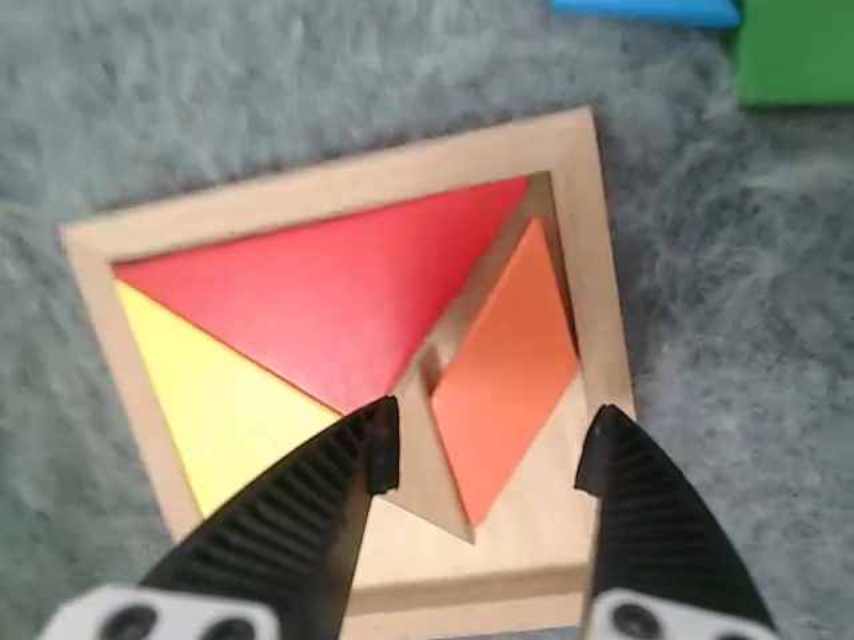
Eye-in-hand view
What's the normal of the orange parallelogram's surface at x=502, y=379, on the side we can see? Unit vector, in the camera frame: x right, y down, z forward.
[-0.08, 0.28, -0.96]
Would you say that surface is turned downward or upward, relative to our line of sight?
Down
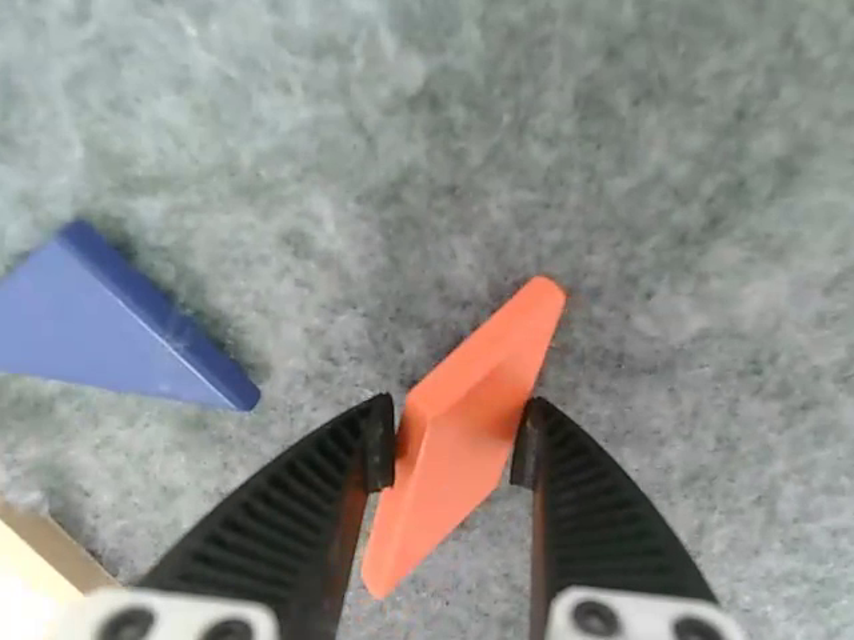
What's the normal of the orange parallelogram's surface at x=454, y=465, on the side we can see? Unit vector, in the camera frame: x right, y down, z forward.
[0.46, 0.54, -0.71]
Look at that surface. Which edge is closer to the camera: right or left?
Left
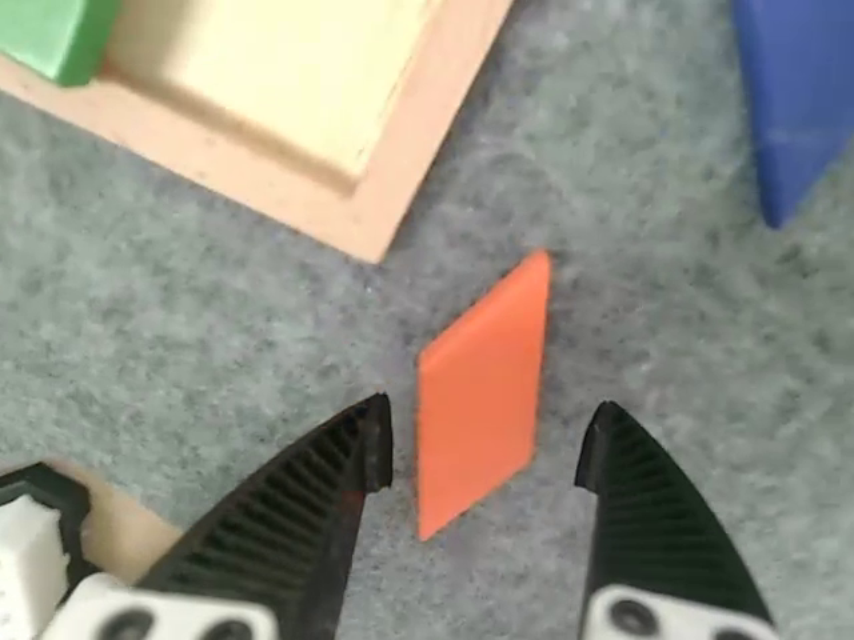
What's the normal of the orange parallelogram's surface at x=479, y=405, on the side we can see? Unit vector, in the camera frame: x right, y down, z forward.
[0.14, 0.46, -0.88]
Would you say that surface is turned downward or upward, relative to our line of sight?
Down
